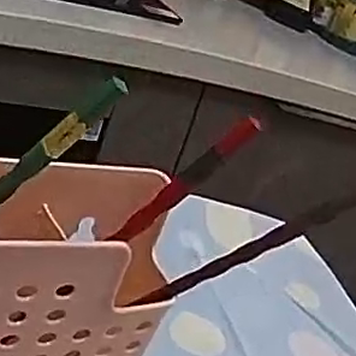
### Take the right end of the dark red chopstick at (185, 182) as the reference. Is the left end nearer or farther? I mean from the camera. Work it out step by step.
Ends: left (111, 246); right (257, 119)
Axis, right to left (right, down, forward): (-0.74, 0.64, 0.18)
Result: farther

